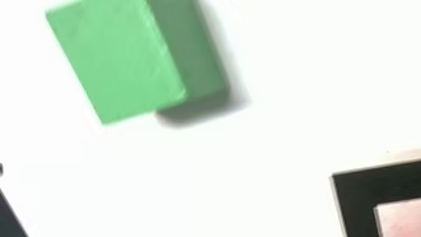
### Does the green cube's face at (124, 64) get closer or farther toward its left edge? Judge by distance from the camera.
Farther.

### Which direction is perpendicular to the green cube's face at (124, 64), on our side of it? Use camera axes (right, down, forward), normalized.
(-0.41, 0.18, -0.89)

